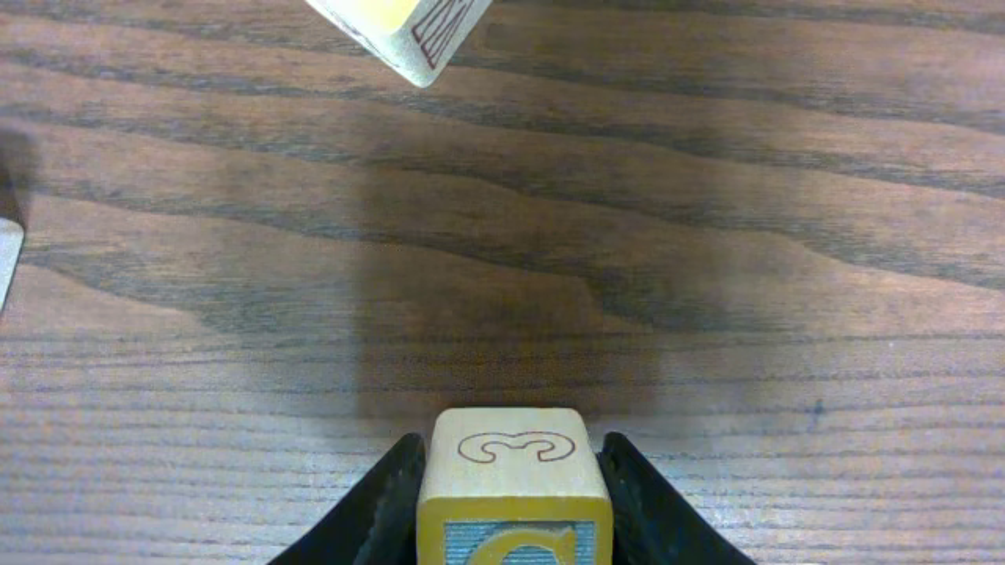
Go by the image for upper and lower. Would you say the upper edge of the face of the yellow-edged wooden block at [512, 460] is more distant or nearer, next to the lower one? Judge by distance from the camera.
More distant
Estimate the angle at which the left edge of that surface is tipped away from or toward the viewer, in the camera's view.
0°
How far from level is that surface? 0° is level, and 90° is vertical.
85°
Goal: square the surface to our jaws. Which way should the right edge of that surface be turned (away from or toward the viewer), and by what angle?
Turn it 1° away from the viewer
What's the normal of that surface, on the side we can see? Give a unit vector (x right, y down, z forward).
[0.00, -0.98, -0.20]
